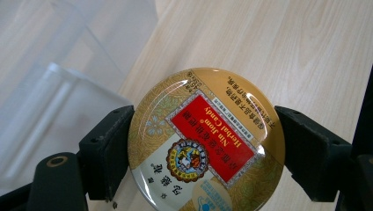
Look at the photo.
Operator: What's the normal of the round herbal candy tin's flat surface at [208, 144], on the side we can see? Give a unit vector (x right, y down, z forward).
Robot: x=0.00, y=-0.13, z=-0.99
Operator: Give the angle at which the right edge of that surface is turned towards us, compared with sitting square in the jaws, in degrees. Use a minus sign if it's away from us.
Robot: 0
